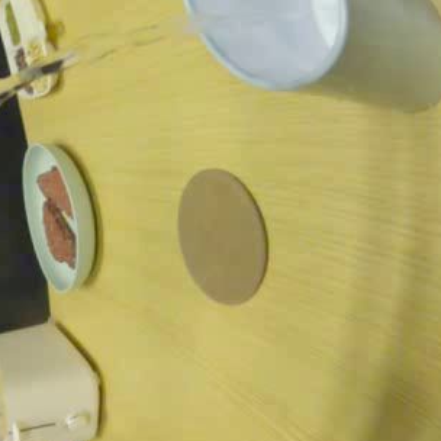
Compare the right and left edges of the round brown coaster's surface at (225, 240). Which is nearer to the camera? Right.
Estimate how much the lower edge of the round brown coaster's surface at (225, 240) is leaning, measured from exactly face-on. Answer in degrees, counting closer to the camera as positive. -6
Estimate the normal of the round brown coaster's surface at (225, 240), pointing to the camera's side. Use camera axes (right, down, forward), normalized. x=-0.82, y=0.05, z=-0.57
